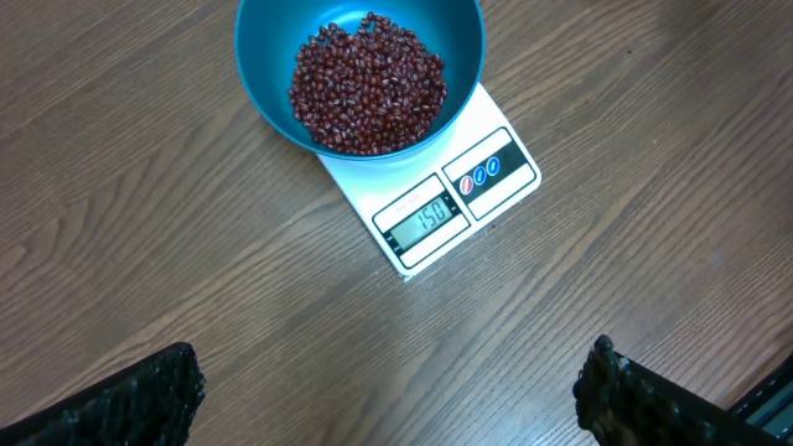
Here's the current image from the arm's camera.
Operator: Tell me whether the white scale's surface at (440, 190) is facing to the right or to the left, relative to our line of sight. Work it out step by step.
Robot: Normal (right, down, forward): (0.09, 0.00, -1.00)
Result: To the right
